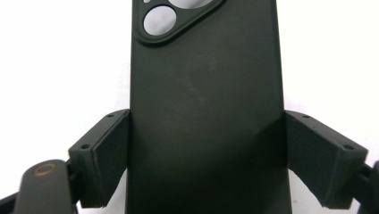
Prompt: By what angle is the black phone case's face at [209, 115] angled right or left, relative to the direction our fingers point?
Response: 3 deg left

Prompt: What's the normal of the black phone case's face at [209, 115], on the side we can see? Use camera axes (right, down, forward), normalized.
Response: (-0.04, -0.12, -0.99)

